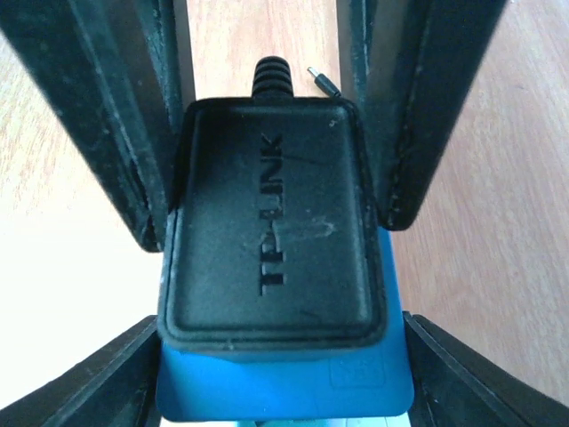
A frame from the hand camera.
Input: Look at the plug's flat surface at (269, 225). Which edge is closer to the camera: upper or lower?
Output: Lower.
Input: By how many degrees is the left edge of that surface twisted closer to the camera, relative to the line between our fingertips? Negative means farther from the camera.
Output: -1
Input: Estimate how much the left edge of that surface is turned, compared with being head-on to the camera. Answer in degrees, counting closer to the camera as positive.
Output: -3
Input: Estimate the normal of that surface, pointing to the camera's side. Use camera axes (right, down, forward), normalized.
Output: [-0.01, -0.42, -0.91]
